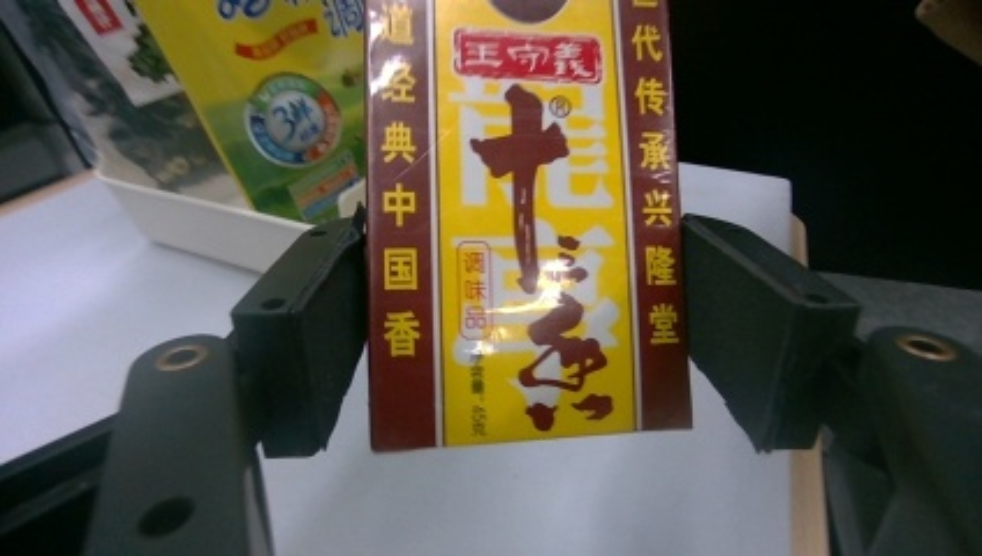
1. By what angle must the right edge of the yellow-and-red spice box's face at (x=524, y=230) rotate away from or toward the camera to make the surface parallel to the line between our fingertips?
turn it toward the camera by 6°
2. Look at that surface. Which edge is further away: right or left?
right
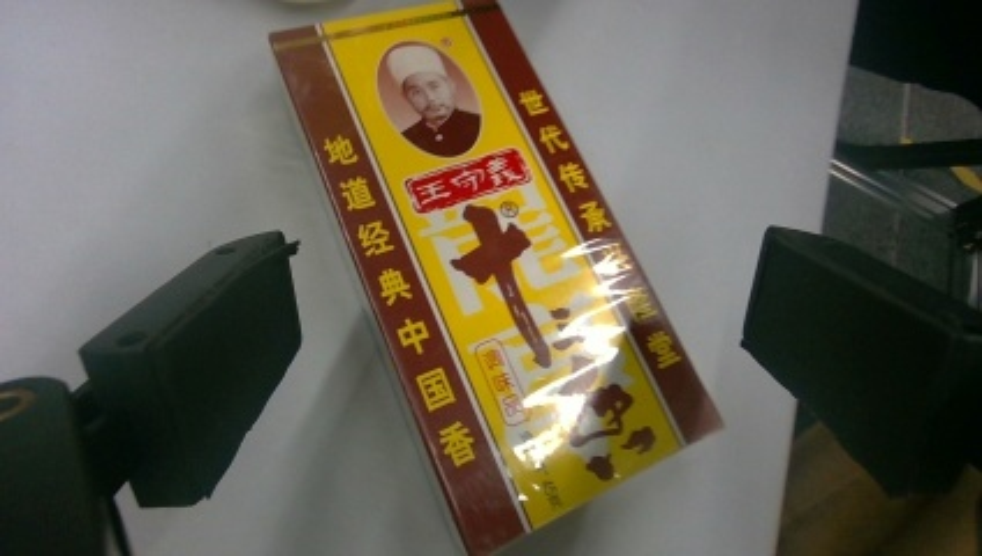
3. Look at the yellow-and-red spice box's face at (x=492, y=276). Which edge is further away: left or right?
right
